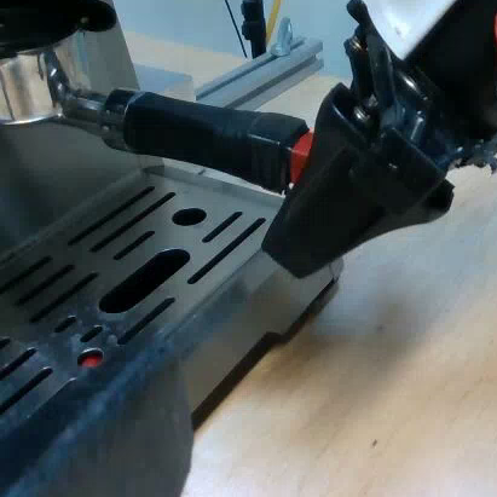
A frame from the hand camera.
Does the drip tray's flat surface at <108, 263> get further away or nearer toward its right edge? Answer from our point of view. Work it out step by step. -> Normal (right, down, forward): (-0.10, -0.81, -0.57)
Result: nearer
